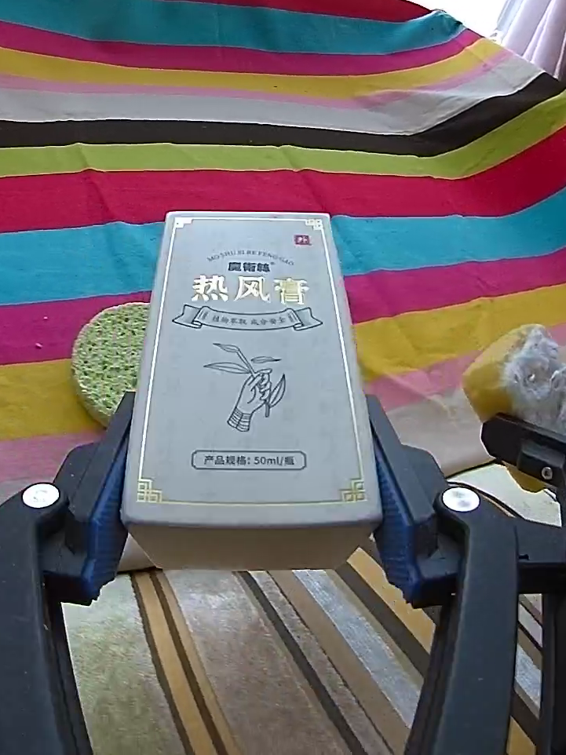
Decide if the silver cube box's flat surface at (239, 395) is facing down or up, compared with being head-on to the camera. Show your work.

Normal (right, down, forward): x=0.05, y=-0.52, z=-0.85
Result: Up

